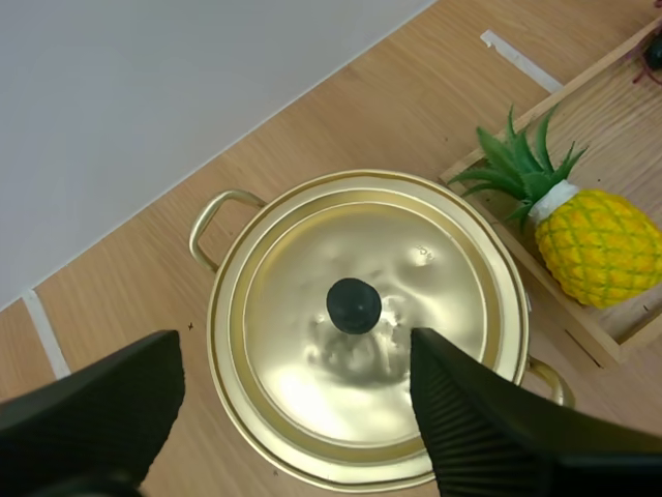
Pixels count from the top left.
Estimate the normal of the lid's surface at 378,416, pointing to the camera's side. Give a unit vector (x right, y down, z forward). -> (-0.19, -0.32, -0.93)
